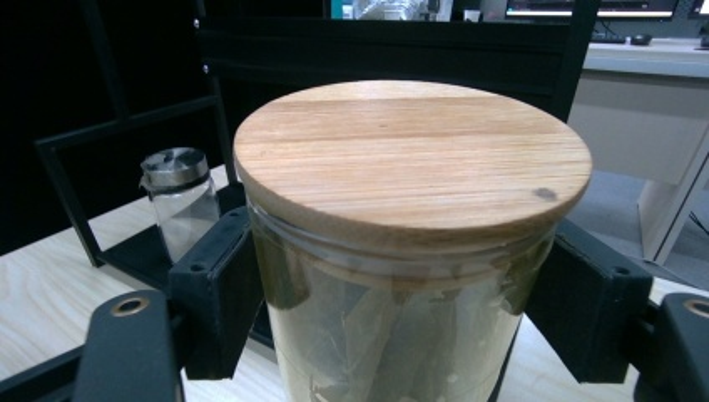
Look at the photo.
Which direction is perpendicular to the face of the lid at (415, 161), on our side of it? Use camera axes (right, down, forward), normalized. x=0.02, y=-0.82, z=-0.57
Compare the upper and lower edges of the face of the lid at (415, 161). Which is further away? Upper
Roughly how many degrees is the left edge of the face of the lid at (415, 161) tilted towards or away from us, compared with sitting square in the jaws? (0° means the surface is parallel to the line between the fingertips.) 0°
